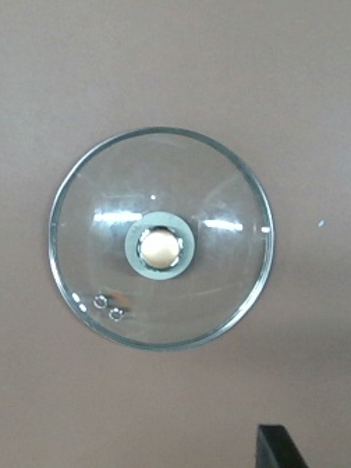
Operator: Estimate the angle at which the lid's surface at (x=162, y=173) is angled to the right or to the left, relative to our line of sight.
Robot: 2 degrees right
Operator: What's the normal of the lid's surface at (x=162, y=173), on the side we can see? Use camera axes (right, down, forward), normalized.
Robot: (0.06, 0.08, -0.99)
